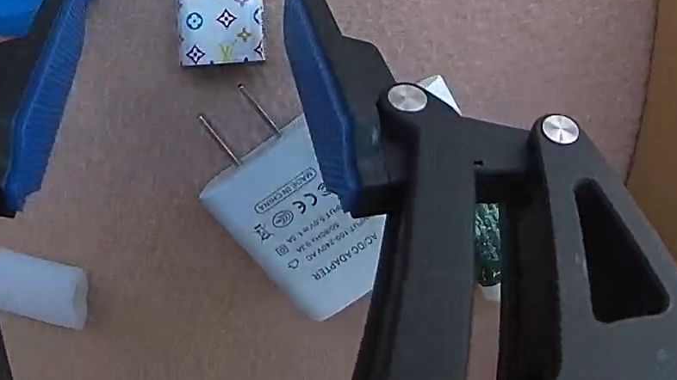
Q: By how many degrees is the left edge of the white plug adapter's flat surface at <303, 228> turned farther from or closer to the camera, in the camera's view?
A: 2° closer.
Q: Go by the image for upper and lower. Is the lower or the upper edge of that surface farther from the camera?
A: Lower.
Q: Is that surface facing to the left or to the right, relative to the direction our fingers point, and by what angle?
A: 14° left.
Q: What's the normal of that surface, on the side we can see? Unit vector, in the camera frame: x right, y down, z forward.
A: (0.10, 0.26, -0.96)
